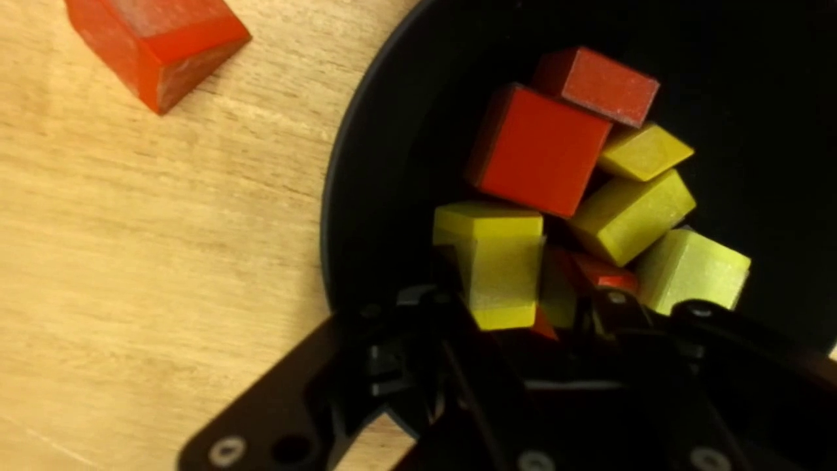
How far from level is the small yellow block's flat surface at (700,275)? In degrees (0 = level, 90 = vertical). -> 14 degrees
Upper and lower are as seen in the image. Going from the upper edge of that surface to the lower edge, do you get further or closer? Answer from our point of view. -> Further
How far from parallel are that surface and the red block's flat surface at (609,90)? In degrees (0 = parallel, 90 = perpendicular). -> 15 degrees
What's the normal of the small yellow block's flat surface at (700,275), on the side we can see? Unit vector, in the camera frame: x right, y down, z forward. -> (-0.07, 0.08, -0.99)
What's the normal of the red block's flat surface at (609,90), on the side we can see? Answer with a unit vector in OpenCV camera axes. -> (0.16, 0.22, -0.96)
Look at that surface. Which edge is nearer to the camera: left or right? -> The left edge
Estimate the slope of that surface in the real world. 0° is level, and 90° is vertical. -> 3 degrees
